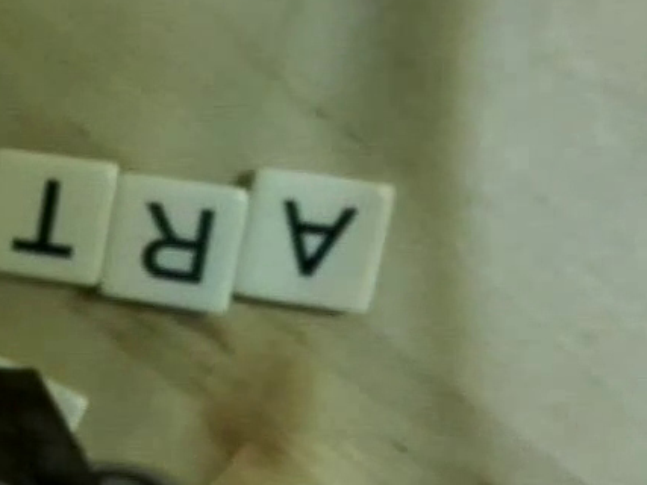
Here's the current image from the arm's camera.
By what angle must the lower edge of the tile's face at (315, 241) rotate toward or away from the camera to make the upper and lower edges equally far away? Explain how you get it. Normal (right, down, forward): x=0.22, y=0.08, z=-0.97
Result: turn it toward the camera by 5 degrees
